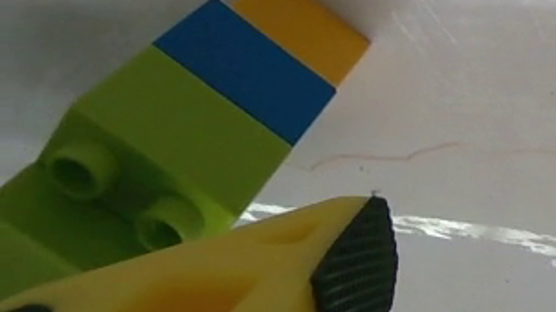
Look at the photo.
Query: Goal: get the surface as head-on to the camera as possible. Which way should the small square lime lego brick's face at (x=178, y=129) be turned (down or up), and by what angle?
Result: turn it 30° down
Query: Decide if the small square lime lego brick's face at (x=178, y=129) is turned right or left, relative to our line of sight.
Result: right
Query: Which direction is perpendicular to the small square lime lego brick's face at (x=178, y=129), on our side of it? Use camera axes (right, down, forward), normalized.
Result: x=0.27, y=-0.47, z=-0.84
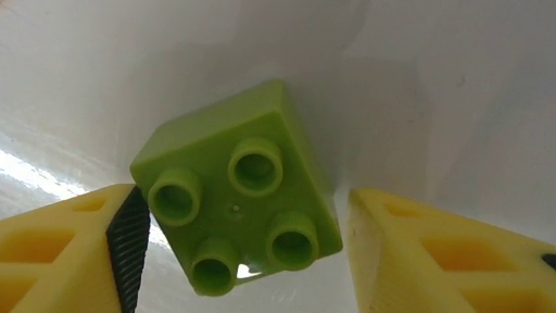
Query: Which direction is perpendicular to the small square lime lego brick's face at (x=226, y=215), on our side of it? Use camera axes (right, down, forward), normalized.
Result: x=0.02, y=0.40, z=-0.92
